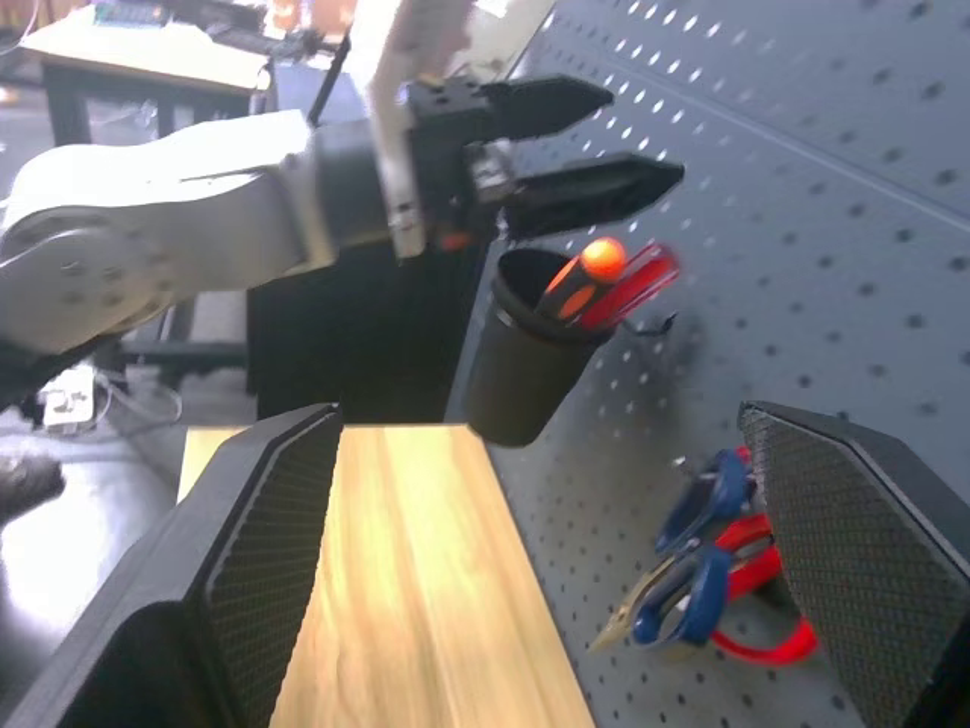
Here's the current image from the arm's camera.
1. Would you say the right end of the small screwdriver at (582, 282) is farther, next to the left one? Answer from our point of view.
No.
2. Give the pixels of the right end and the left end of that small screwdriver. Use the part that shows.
(622, 244) and (544, 318)
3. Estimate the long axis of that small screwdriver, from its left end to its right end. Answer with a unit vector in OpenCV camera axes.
(0.54, -0.53, -0.65)
